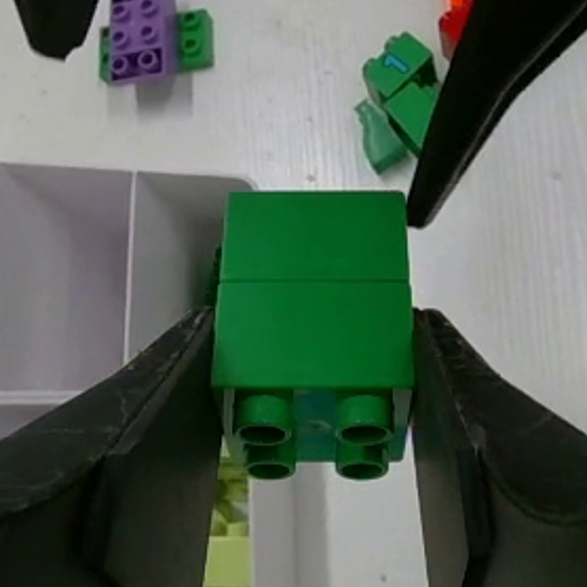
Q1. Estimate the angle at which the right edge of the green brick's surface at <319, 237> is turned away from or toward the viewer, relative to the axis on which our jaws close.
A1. Away by 1 degree

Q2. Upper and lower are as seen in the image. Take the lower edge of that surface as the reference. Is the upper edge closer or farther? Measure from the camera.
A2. Farther

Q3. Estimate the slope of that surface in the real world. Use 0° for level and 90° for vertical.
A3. 23 degrees

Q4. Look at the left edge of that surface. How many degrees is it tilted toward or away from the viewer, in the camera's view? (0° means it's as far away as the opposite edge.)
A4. Away by 1 degree

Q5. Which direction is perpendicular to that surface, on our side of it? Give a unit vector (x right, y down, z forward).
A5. [-0.04, -0.53, -0.85]

